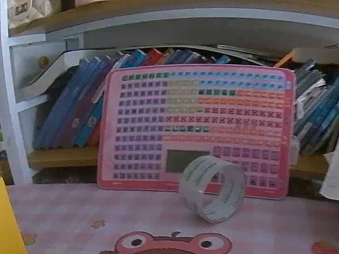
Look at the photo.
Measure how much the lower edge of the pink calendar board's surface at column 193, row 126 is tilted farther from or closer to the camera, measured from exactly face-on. Closer by 11 degrees.
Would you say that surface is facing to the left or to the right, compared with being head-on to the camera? Left.
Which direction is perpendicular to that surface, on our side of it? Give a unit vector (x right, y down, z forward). x=-0.27, y=-0.18, z=-0.94
